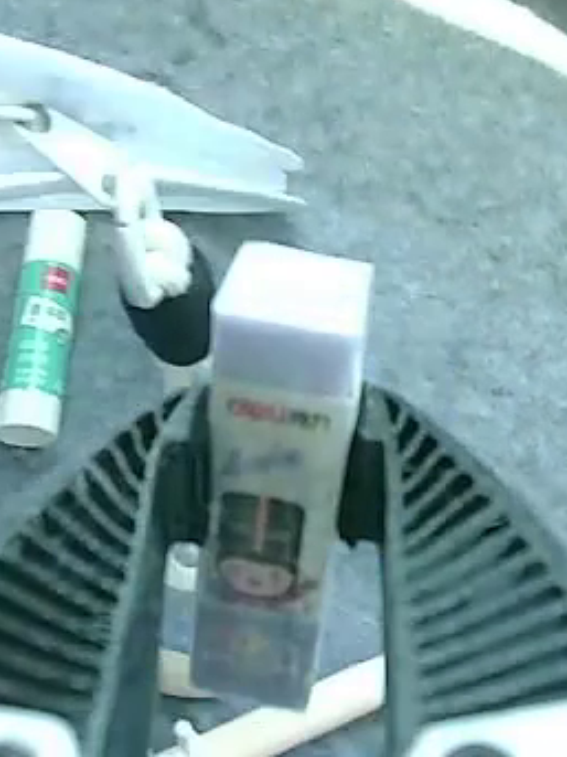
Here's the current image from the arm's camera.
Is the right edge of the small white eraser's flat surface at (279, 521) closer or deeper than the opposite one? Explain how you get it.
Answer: Normal (right, down, forward): x=-0.17, y=0.55, z=-0.82
Result: closer
